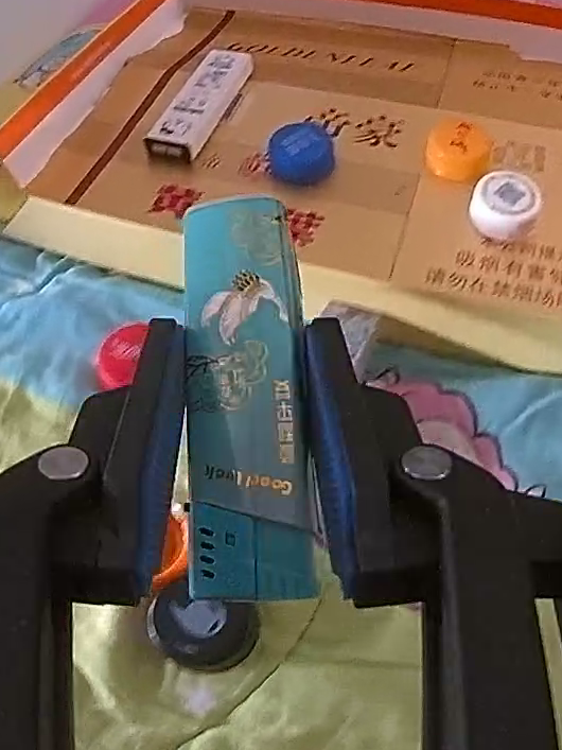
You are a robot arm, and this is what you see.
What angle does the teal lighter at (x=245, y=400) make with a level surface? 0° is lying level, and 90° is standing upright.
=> 15 deg
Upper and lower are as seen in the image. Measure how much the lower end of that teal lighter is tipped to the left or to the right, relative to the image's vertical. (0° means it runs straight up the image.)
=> To the right by 2 deg
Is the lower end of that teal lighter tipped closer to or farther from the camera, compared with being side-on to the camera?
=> Closer to the camera
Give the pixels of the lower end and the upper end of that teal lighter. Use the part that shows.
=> (x=252, y=601) and (x=238, y=197)
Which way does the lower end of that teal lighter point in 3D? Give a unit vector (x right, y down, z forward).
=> x=0.06, y=0.96, z=-0.29
